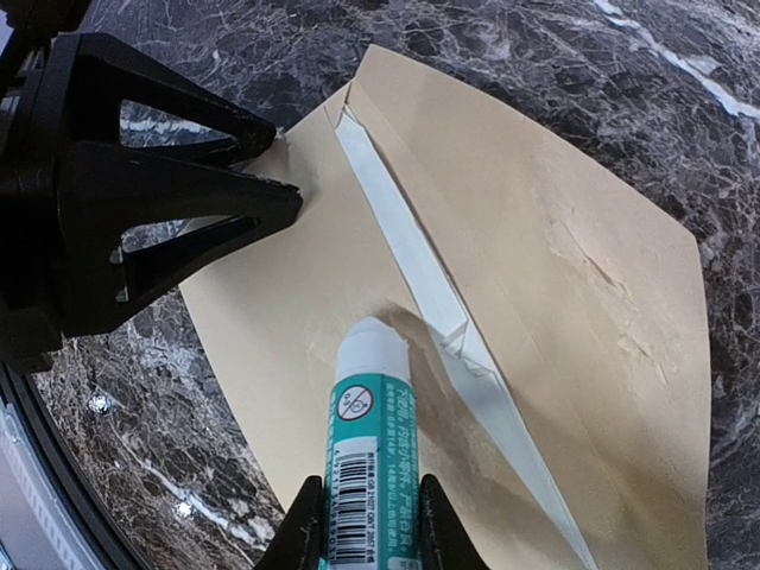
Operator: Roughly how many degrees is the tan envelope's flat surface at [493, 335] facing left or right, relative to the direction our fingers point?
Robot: Left by 24 degrees
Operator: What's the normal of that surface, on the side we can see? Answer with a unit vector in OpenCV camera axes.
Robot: [-0.35, -0.09, -0.93]
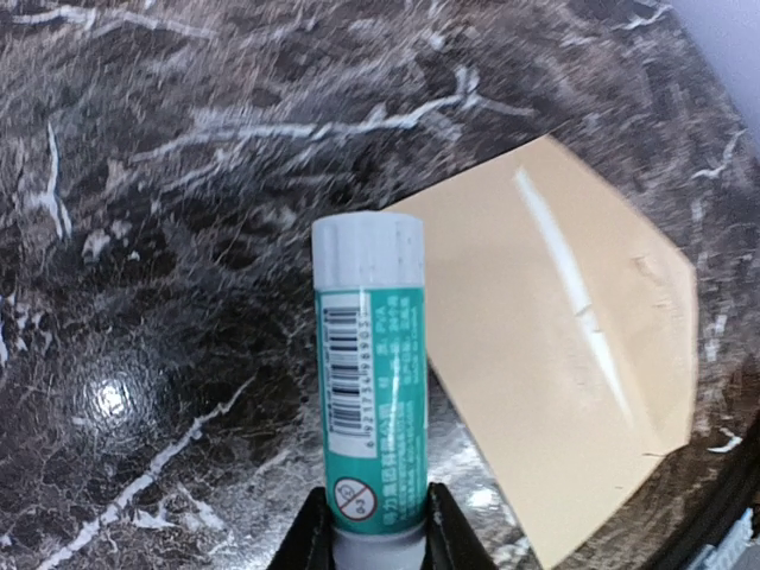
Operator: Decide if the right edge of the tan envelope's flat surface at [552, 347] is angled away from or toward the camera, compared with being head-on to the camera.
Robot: Away from the camera
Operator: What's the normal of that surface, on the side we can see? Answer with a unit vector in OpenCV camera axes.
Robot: [0.20, -0.16, -0.97]
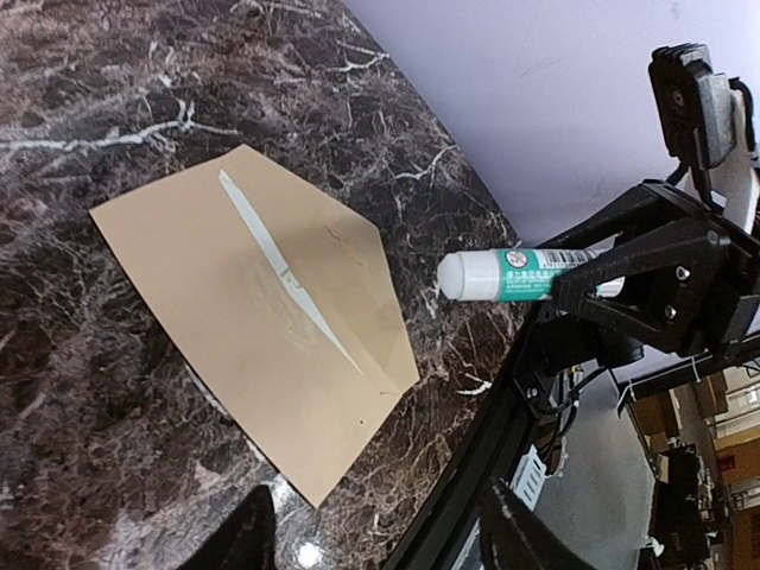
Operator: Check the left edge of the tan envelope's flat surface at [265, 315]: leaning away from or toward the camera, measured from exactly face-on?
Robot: Toward the camera
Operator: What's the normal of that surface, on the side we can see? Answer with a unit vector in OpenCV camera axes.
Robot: [0.62, -0.38, -0.69]
